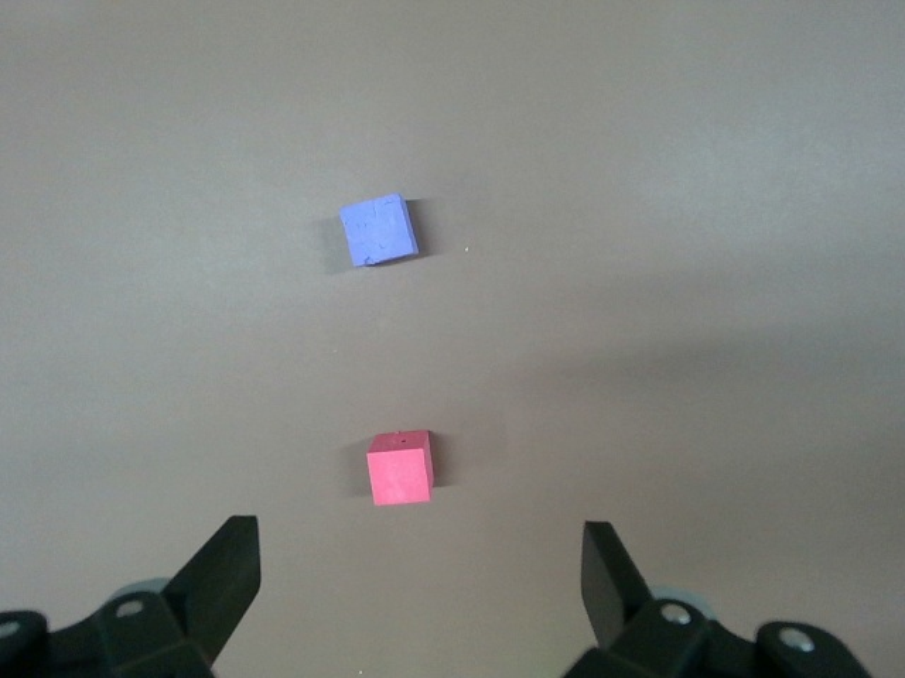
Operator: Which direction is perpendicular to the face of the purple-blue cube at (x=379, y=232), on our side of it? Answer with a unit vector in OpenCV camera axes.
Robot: (-0.03, 0.19, -0.98)
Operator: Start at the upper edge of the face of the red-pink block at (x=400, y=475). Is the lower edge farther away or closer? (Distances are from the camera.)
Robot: Farther away
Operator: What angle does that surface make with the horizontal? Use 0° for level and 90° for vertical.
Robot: 5 degrees
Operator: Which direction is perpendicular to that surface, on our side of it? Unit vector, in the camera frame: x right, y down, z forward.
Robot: (-0.01, 0.23, -0.97)
